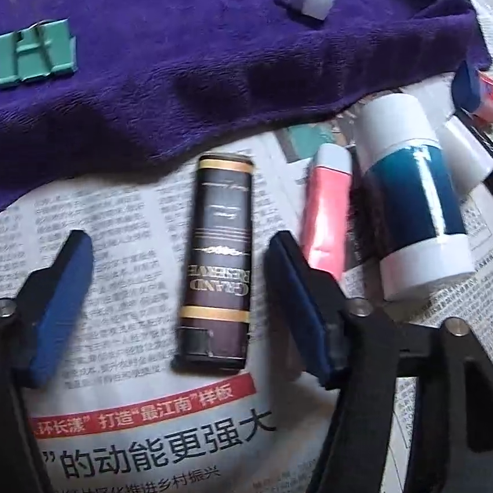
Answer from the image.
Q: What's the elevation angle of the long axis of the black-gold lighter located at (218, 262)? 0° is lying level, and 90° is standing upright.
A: 0 degrees
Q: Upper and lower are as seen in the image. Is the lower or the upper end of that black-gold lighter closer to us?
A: the lower end
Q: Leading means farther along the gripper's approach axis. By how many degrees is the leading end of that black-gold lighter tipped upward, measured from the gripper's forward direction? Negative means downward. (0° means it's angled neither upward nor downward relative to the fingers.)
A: 41
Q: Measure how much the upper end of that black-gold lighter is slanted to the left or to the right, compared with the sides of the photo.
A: to the right by 4 degrees
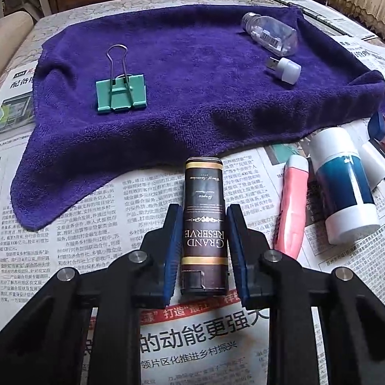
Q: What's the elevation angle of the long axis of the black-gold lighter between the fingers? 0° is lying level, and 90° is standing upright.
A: 5 degrees
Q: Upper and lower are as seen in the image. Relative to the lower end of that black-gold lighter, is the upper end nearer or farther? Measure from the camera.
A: farther
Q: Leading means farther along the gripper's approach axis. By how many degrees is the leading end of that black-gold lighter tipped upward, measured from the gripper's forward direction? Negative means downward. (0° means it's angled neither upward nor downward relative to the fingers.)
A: 42
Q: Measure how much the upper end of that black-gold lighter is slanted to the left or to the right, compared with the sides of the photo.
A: to the left by 1 degree
